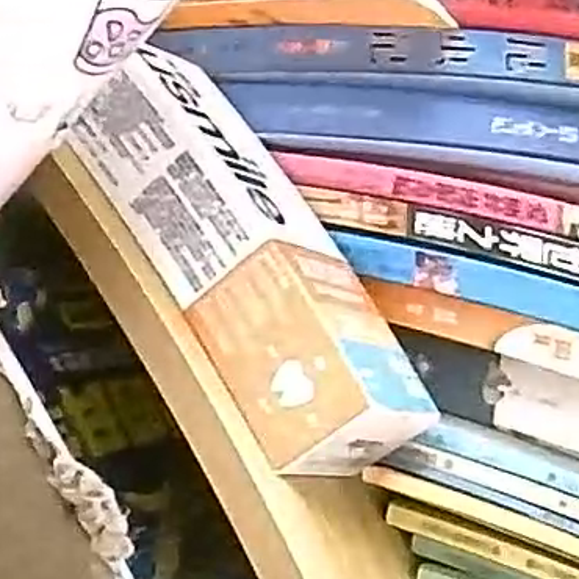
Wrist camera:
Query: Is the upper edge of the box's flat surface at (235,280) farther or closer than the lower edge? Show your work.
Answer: Normal (right, down, forward): [-0.38, -0.16, -0.91]
Result: Farther.
